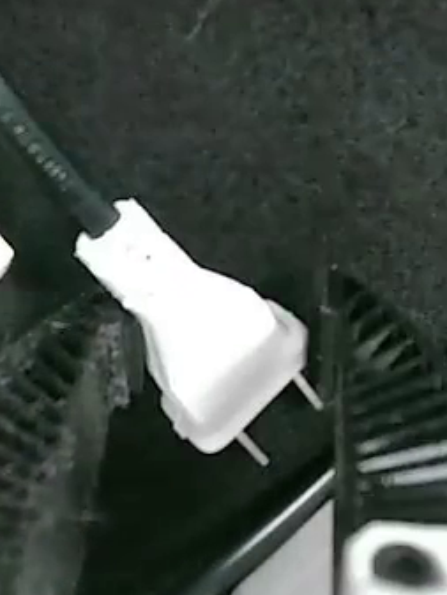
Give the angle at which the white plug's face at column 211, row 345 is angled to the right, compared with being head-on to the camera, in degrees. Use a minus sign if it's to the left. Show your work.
Normal (right, down, forward): x=0.27, y=0.20, z=-0.94
Result: 15
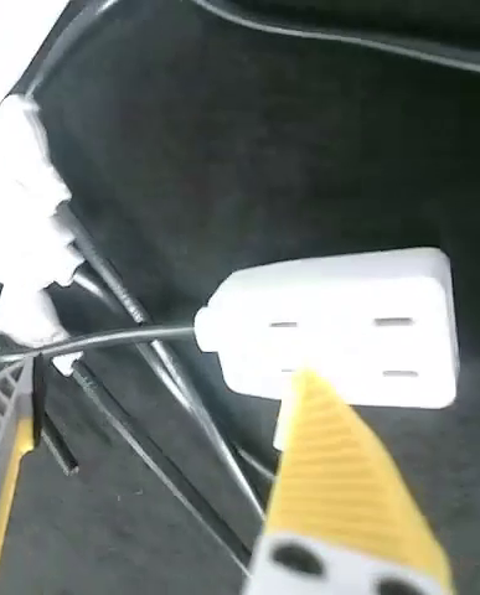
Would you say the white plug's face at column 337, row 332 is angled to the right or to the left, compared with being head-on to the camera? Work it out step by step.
Normal (right, down, forward): x=-0.39, y=0.33, z=-0.86
Result: left
